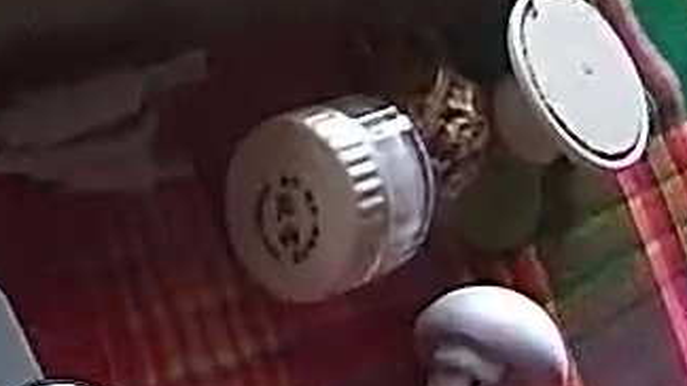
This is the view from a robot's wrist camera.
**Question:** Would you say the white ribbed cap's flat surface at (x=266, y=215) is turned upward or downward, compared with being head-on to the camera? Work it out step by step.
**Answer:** Normal (right, down, forward): x=-0.60, y=0.21, z=-0.77
Result: Downward.

